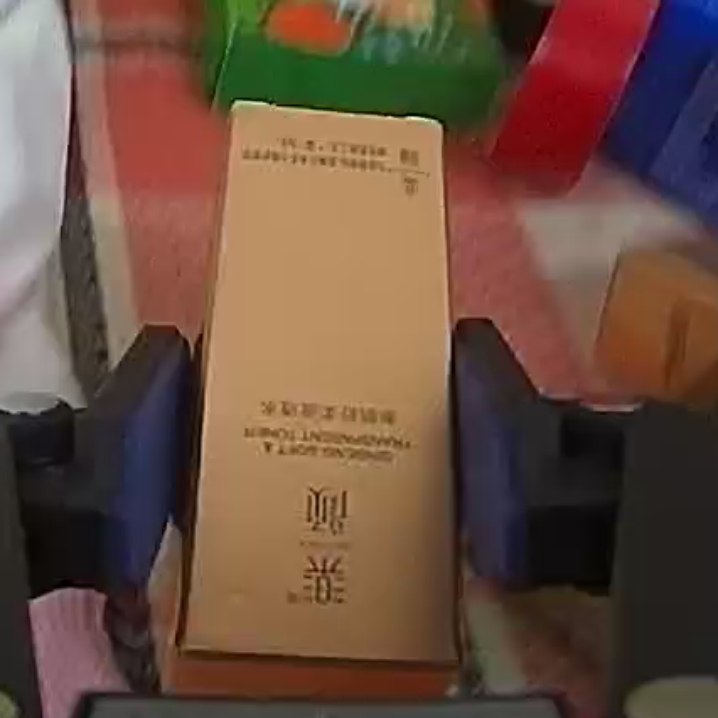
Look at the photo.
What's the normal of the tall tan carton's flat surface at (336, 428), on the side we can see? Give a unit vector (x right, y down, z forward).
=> (0.10, -0.53, -0.85)
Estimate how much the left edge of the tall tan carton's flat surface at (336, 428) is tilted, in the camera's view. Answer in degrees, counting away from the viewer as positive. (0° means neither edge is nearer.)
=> -5
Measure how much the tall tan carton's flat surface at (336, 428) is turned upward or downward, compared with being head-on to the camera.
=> Upward by 29 degrees
